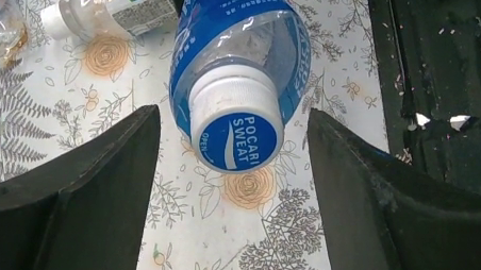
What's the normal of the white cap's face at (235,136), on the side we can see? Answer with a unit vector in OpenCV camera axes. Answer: (0.10, 0.61, -0.78)
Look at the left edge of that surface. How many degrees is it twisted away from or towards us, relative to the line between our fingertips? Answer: towards by 6°
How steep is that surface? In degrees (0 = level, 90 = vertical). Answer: 50°
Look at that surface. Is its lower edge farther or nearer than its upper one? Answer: farther
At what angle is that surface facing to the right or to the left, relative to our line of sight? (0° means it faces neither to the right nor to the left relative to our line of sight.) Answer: right by 7°
